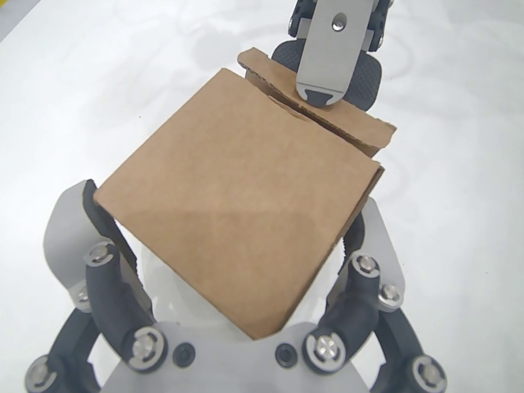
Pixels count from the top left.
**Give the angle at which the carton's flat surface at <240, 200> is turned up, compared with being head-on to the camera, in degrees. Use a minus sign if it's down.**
17

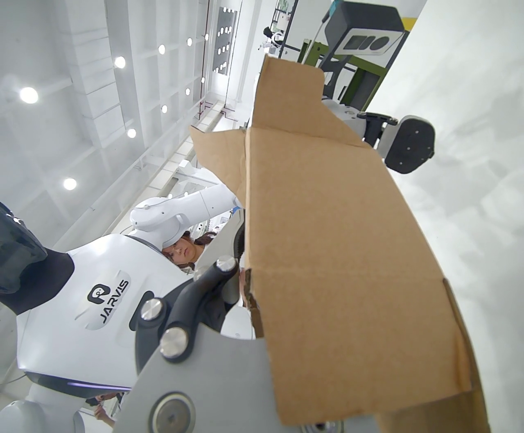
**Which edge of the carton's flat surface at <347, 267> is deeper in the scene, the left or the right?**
Right

